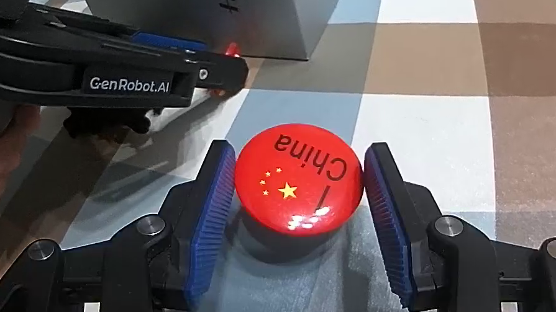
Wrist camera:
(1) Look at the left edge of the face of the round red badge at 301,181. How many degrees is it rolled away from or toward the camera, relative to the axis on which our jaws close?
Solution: toward by 4 degrees
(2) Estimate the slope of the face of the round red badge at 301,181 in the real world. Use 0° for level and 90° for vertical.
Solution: 17 degrees
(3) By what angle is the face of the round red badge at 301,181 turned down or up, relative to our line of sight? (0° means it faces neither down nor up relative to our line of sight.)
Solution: up by 27 degrees
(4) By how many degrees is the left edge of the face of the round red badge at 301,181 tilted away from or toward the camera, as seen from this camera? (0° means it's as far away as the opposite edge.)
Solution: toward by 5 degrees
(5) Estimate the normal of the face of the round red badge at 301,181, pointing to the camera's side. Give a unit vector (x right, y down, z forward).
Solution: [0.03, -0.51, -0.86]
